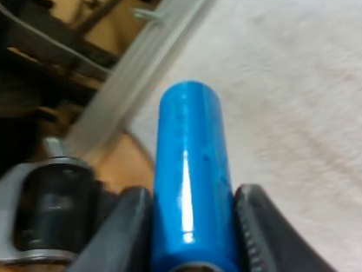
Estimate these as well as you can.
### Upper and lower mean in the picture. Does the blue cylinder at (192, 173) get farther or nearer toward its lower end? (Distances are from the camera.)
nearer

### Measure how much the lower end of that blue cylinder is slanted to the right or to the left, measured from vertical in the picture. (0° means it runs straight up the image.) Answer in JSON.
{"direction": "none", "degrees": 0}

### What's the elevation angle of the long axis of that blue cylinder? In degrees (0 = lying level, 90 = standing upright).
20 degrees

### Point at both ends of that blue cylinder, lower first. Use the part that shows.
(192, 271) and (191, 81)

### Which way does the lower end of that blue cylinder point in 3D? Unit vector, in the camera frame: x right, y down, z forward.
(-0.02, 0.58, -0.82)

